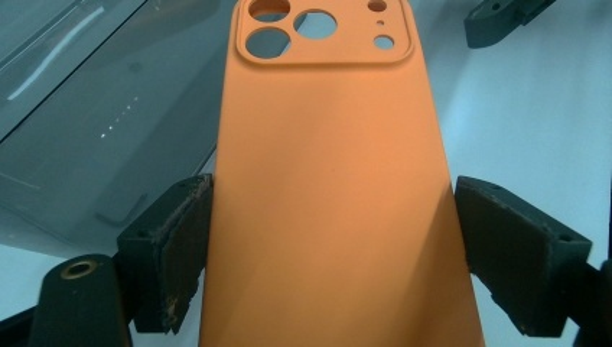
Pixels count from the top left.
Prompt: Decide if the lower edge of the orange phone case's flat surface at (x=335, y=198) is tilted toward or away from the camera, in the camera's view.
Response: toward the camera

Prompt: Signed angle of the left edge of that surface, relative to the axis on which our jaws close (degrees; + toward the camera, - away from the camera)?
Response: 0

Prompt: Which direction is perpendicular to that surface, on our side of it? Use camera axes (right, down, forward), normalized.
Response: (0.00, -0.37, -0.93)

